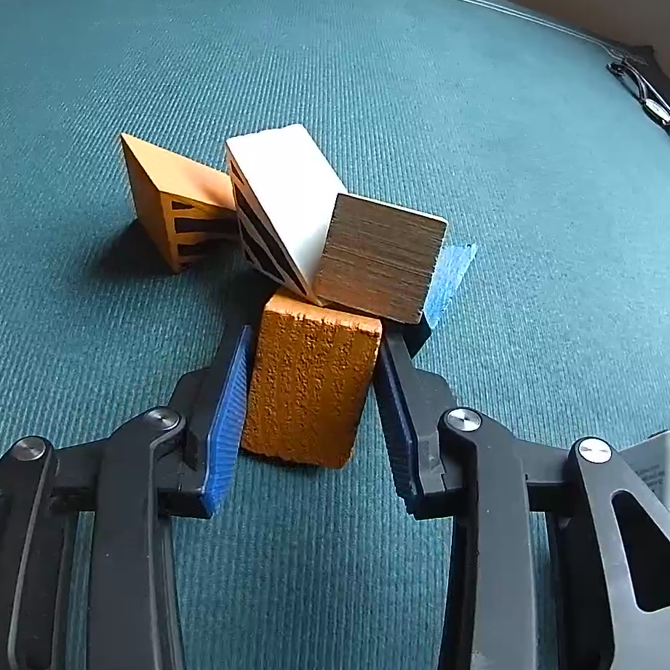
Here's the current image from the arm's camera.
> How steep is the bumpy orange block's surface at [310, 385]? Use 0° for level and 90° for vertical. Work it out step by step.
Normal (right, down, forward): [-0.01, 0.26, -0.96]
Up: [0.20, -0.43, -0.88]
Result: 43 degrees.
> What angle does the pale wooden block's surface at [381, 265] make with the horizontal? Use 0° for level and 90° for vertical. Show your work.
Normal (right, down, forward): [-0.11, 0.28, -0.95]
Up: [0.20, -0.43, -0.88]
Result: 46 degrees.
